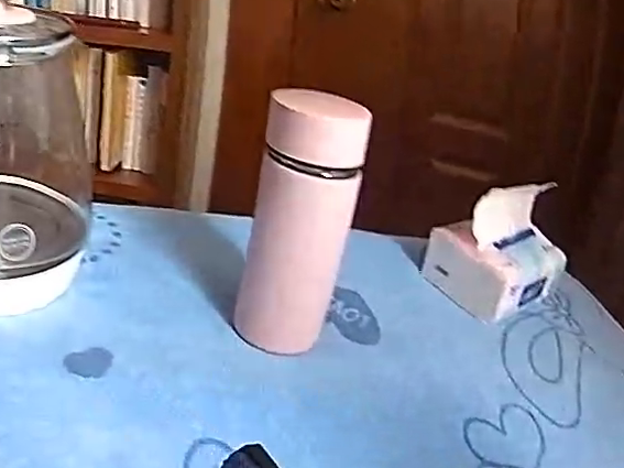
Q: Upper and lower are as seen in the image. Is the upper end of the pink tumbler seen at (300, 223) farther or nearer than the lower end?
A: Nearer
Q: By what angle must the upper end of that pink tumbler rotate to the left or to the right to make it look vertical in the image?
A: Turn it left by 12°
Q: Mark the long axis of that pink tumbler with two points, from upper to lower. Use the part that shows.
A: (324, 93) and (268, 351)
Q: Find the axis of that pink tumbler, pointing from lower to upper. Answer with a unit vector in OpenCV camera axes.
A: (0.22, -0.89, -0.39)
